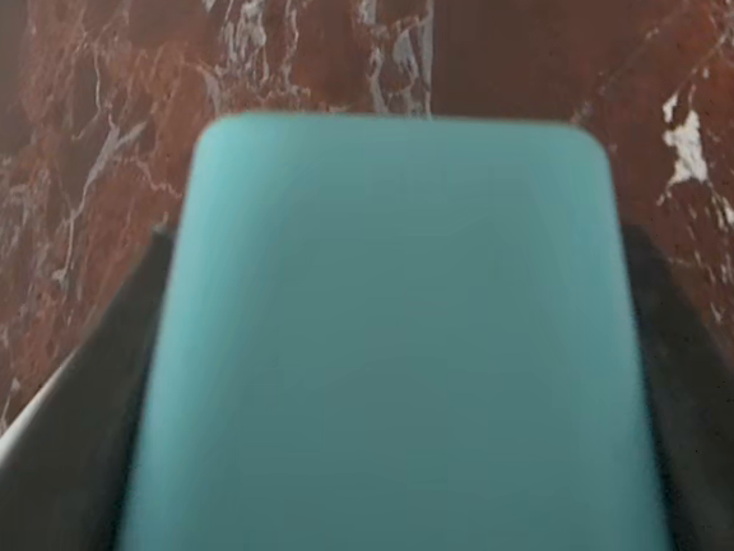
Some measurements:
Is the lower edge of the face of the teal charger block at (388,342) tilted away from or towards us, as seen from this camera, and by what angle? towards by 4 degrees
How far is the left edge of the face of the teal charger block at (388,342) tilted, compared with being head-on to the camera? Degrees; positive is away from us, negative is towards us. -5
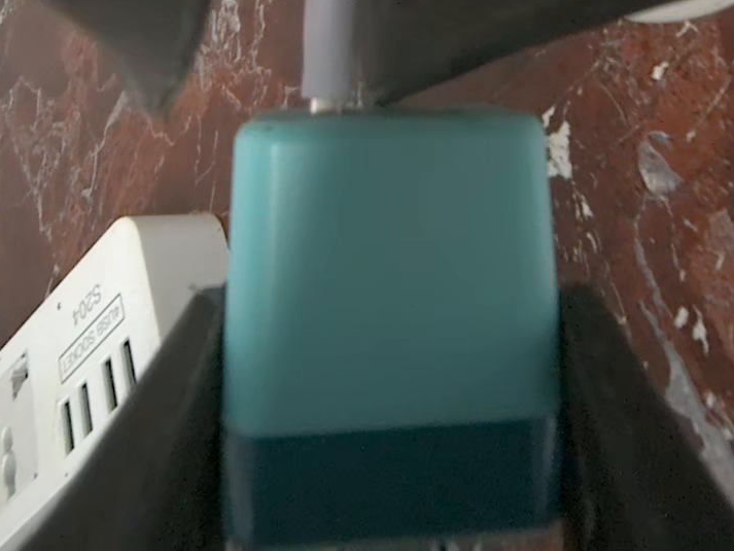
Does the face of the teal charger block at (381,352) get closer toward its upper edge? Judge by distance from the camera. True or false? true
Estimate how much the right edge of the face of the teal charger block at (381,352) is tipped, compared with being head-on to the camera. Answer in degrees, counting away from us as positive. 6
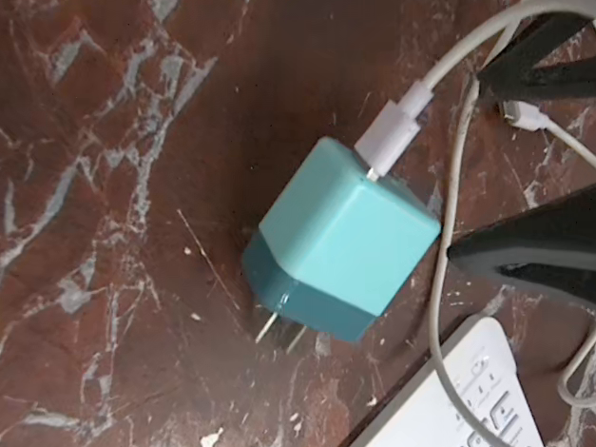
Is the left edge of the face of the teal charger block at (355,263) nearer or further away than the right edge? nearer
